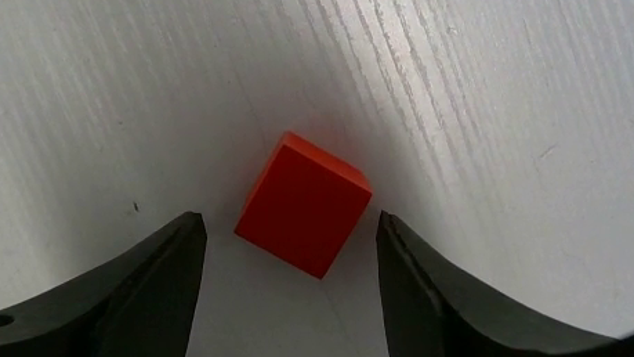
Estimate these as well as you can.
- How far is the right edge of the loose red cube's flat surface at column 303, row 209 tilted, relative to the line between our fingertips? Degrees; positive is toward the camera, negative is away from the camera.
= 1
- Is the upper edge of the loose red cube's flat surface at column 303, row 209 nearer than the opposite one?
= Yep
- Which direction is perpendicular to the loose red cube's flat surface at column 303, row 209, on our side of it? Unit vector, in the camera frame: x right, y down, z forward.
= [-0.01, 0.22, -0.98]
